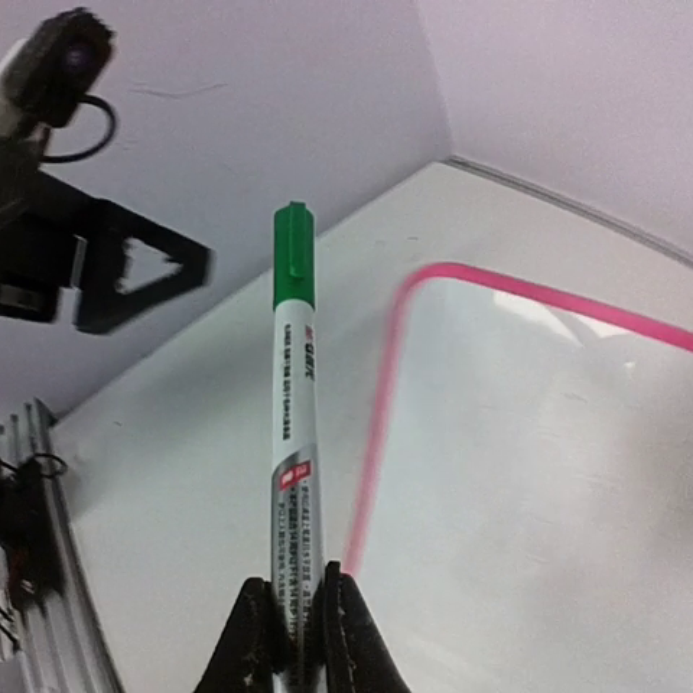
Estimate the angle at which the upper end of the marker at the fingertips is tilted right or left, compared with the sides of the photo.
Left by 1 degree
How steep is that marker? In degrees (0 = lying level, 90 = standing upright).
9 degrees
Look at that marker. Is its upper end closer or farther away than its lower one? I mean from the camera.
Farther away
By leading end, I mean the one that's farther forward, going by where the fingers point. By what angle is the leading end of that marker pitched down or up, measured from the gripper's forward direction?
Up by 28 degrees
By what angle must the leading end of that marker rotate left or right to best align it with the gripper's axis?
0 degrees
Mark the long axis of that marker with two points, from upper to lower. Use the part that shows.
(294, 202) and (299, 692)
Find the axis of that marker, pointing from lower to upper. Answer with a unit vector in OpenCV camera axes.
[-0.07, -0.82, 0.58]
